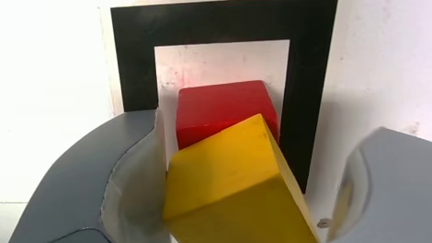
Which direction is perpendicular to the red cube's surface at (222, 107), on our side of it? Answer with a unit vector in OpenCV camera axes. (-0.08, -0.88, -0.47)
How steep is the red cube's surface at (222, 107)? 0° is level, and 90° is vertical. 89 degrees
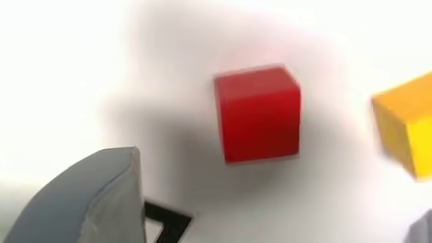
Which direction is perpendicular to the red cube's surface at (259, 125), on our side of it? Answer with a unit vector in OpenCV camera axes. (0.06, 0.35, -0.94)
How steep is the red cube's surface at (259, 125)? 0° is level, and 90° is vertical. 4 degrees
